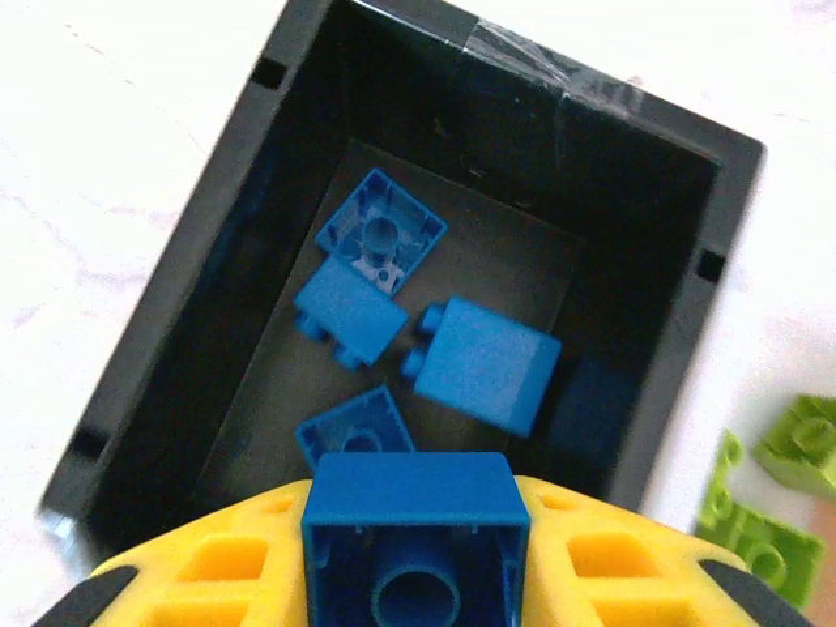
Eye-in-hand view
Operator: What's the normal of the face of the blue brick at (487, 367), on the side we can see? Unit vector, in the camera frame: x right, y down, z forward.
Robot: x=0.08, y=-0.10, z=-0.99
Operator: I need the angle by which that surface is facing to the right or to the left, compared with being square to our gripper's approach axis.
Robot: 4 deg right.
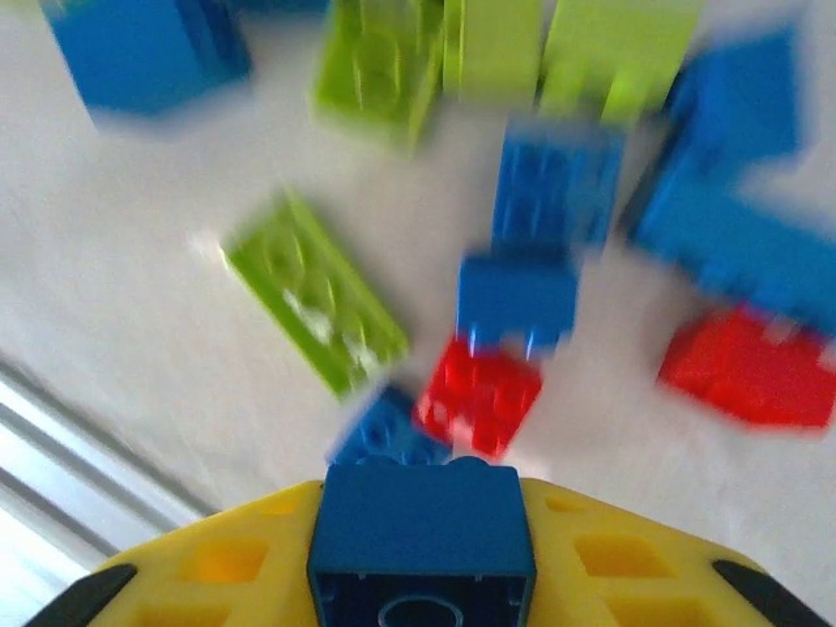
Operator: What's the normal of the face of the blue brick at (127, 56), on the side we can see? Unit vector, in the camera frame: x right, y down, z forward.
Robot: x=-0.14, y=0.24, z=-0.96
